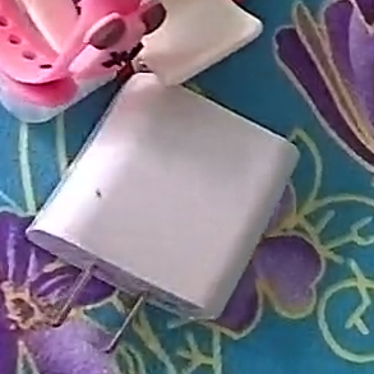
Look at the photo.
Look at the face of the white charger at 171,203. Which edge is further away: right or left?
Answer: the right edge
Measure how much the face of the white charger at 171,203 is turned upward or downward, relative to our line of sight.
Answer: upward by 7 deg
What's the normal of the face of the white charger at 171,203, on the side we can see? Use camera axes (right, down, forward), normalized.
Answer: x=0.31, y=-0.14, z=-0.94
